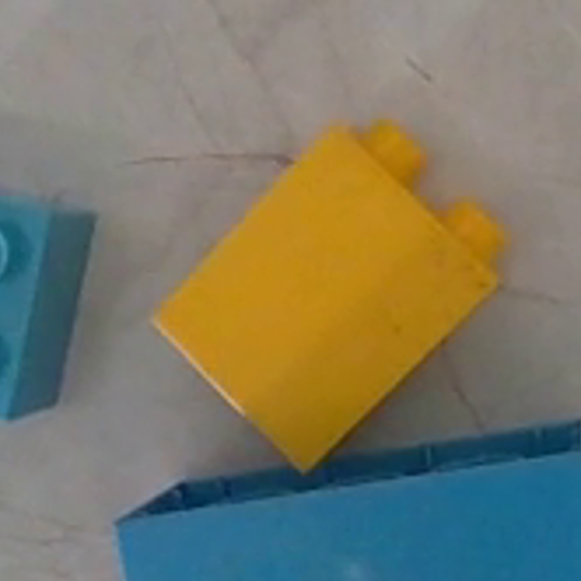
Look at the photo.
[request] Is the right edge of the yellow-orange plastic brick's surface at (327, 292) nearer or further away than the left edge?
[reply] nearer
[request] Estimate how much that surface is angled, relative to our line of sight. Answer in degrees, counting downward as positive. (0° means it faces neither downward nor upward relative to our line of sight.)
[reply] 2
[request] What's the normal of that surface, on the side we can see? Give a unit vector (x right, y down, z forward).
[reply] (-0.21, 0.03, -0.98)
